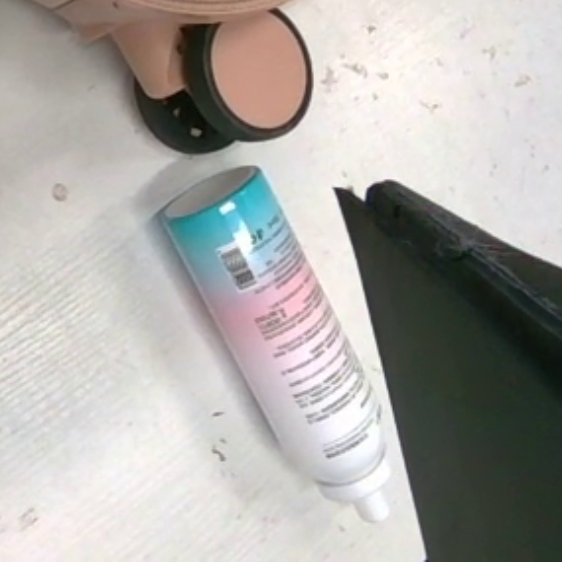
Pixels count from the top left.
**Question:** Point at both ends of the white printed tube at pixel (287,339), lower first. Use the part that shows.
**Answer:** (374,522) and (211,177)

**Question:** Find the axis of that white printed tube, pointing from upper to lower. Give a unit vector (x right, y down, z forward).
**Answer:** [0.39, 0.85, 0.36]

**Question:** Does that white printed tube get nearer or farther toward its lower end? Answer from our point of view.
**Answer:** farther

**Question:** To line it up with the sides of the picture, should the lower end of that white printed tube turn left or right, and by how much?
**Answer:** turn it left by 25 degrees

